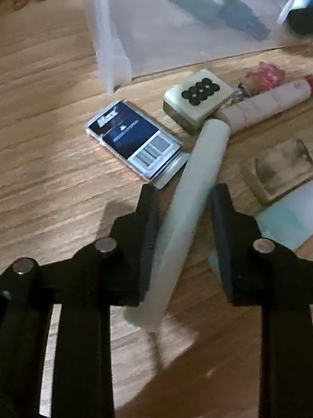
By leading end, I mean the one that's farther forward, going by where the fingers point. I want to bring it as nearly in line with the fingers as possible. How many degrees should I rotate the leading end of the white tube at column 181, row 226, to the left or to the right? Turn it 22 deg left
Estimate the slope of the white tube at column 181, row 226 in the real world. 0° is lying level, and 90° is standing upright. 1 deg
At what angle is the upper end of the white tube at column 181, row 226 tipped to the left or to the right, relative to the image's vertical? 19 deg right
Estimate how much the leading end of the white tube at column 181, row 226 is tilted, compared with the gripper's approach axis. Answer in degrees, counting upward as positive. 36
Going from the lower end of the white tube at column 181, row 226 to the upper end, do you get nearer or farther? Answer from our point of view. Farther
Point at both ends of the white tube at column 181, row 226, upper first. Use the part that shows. column 216, row 119 and column 143, row 329
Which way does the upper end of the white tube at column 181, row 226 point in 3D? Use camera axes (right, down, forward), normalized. x=0.35, y=-0.88, z=0.32
